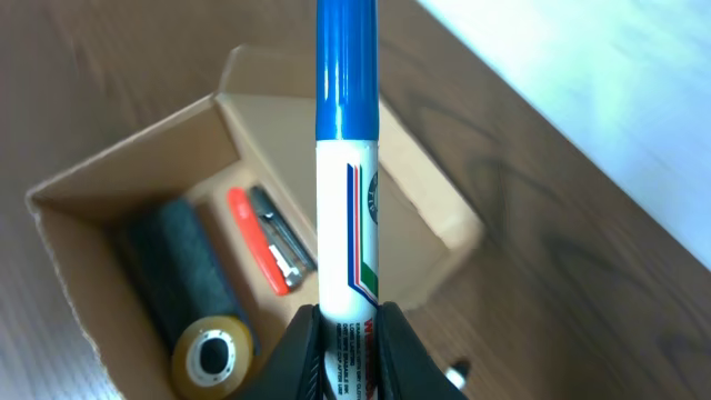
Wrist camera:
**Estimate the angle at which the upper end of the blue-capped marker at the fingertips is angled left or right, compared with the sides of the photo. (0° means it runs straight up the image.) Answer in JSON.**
{"direction": "left", "degrees": 1}

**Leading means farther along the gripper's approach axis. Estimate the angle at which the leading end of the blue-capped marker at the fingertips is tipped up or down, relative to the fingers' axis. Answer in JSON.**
{"direction": "up", "degrees": 67}

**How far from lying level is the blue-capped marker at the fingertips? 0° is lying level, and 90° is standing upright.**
20°.

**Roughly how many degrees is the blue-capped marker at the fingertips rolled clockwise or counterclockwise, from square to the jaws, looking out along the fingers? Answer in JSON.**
{"direction": "counterclockwise", "degrees": 1}

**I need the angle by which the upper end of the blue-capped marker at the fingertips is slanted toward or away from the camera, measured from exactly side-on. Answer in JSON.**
{"direction": "toward", "degrees": 2}

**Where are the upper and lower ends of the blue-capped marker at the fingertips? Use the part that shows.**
(344,0) and (351,399)

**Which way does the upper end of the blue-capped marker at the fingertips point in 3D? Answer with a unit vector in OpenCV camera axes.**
x=-0.02, y=-1.00, z=-0.03

